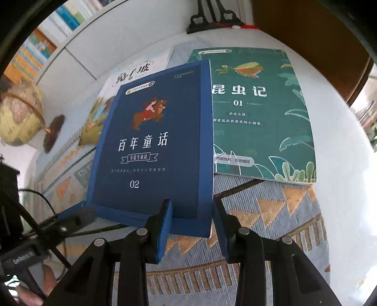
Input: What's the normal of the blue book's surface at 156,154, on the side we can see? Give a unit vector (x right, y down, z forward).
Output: x=-0.29, y=-0.36, z=-0.89
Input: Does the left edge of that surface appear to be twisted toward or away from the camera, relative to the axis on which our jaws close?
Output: Away from the camera
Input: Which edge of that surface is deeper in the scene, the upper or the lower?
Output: The upper edge
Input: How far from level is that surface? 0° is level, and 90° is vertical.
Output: 1°
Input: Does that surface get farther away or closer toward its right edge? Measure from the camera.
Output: Closer
